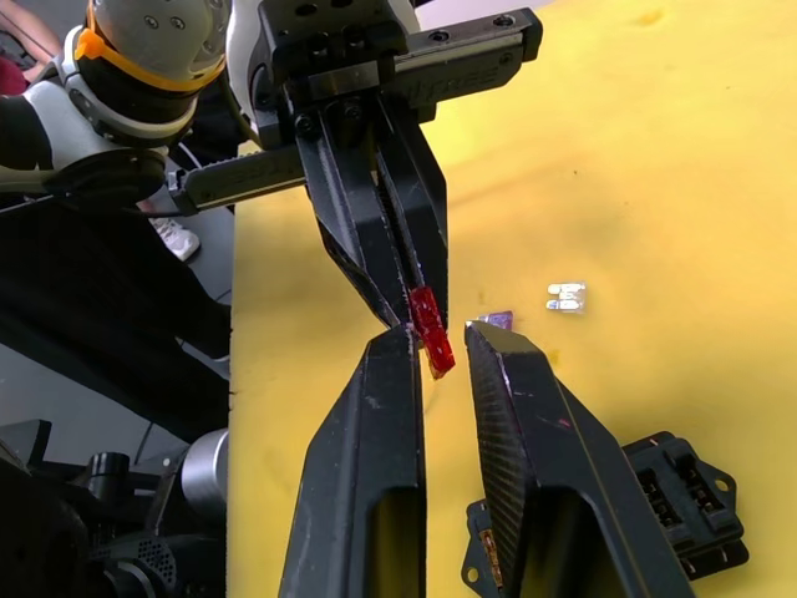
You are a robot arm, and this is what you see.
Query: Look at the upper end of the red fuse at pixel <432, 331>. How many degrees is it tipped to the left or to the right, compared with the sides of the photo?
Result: to the left by 18°
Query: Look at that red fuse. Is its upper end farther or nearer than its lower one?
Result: farther
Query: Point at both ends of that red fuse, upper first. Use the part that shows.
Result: <417, 286> and <446, 376>
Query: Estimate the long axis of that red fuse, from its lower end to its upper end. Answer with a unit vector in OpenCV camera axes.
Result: (-0.25, -0.84, 0.48)
